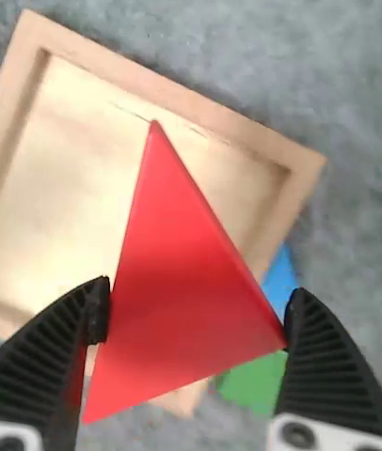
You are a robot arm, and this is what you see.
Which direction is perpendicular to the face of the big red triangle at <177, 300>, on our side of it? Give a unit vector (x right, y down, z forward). (-0.02, 0.44, -0.90)
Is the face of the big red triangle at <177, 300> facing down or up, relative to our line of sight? down
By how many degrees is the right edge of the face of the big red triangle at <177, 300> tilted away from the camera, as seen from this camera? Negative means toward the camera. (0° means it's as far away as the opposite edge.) -4
